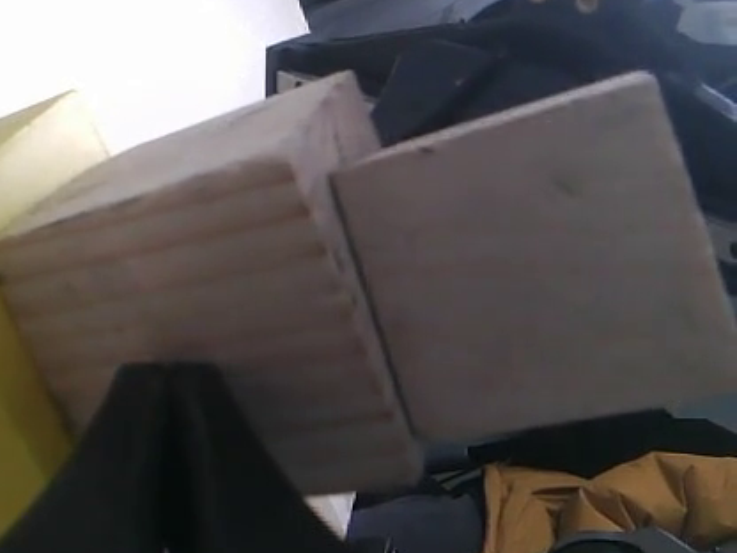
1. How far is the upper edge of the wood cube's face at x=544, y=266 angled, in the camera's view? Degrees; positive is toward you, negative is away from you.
25
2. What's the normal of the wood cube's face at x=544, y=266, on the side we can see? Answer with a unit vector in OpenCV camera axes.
x=-0.14, y=0.43, z=-0.89
